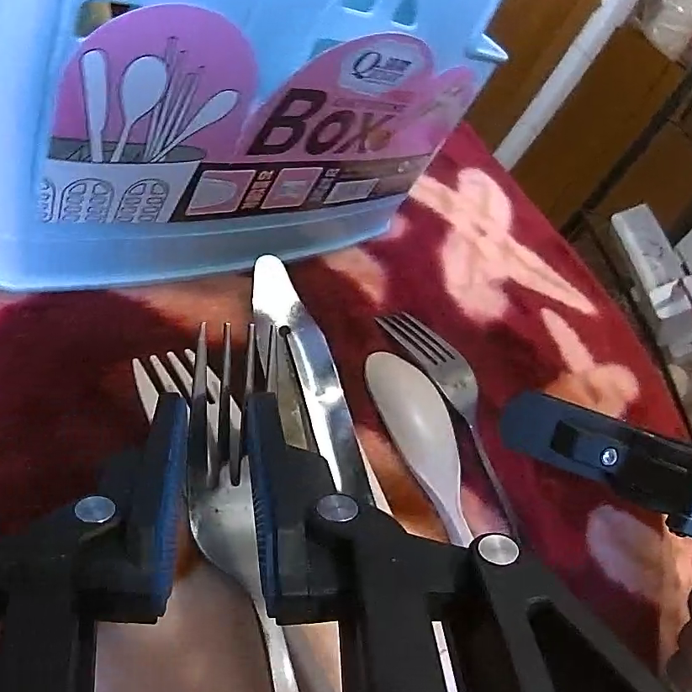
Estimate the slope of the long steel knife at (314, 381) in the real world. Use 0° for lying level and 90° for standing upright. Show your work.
Ends: lower (368, 504); upper (258, 258)
Axis, upper to lower (right, down, forward): (0.42, 0.85, -0.32)
Up: (0.49, -0.56, -0.67)
Result: 3°.
